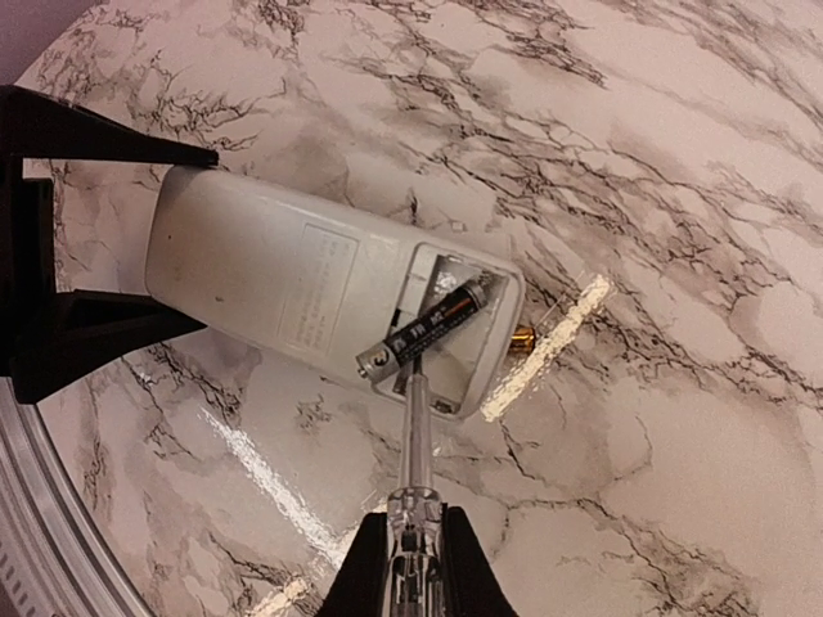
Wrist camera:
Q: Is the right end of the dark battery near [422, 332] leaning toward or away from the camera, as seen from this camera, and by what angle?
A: 3 deg away.
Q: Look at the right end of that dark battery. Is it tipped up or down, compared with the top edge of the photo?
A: Up.
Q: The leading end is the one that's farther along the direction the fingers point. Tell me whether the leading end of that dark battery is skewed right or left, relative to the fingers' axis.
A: Right.
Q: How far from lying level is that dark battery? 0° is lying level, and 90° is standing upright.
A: 1 deg.
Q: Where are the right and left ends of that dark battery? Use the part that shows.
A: [483, 288] and [361, 376]
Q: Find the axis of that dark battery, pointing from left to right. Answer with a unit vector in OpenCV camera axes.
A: (0.81, -0.58, 0.06)
